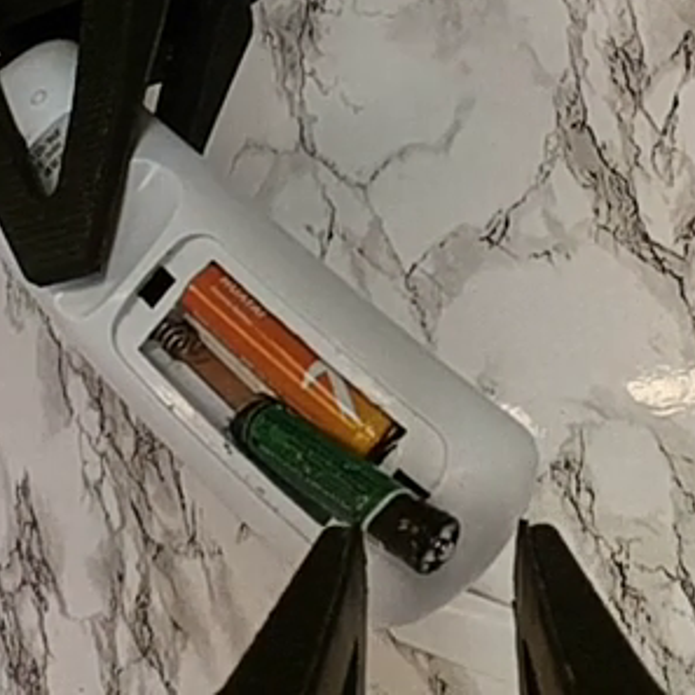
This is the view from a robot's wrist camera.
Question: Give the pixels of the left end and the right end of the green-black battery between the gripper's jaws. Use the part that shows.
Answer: (235, 416) and (452, 552)

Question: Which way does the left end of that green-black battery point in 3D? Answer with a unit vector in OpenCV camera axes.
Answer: (-0.83, -0.50, 0.26)

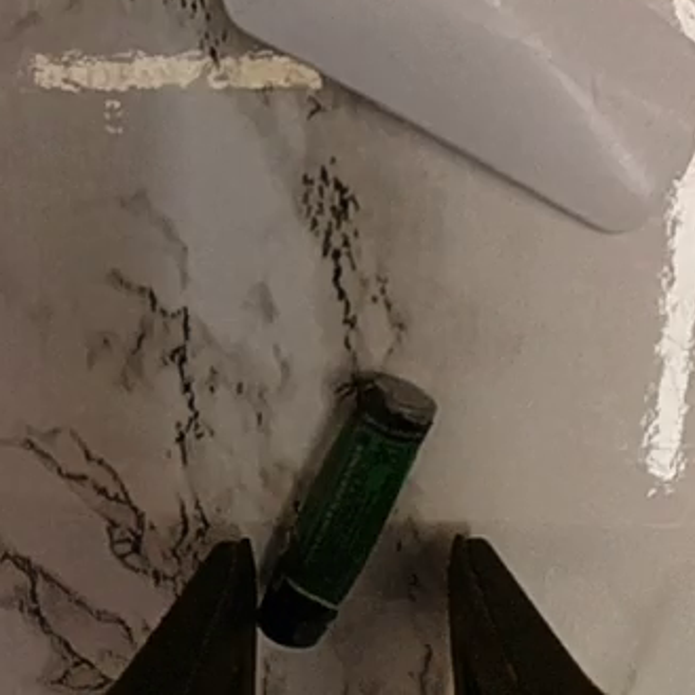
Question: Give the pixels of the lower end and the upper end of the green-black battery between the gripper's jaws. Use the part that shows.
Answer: (281, 645) and (408, 381)

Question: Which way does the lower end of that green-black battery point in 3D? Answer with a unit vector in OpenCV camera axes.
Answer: (-0.37, 0.89, 0.26)

